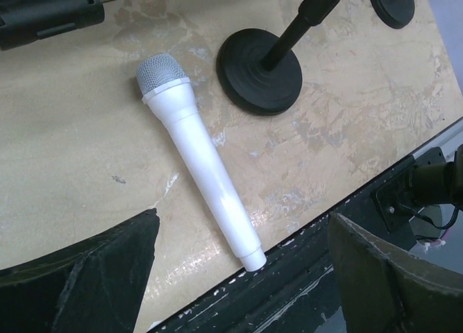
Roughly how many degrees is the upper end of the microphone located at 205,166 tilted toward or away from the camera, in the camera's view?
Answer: 7° toward the camera.
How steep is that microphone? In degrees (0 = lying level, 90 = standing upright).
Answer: 5°.
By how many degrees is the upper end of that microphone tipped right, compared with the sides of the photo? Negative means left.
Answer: -27
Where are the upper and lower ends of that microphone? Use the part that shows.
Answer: 151,57 and 257,269
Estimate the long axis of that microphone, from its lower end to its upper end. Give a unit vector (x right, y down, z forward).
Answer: (-0.43, -0.89, -0.14)
